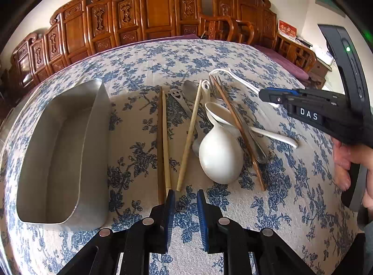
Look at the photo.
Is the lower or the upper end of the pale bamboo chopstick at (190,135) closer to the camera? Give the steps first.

Ends: upper (201,80); lower (178,191)
Axis, lower to upper (right, down, forward): (0.19, -0.82, 0.55)
Result: the lower end

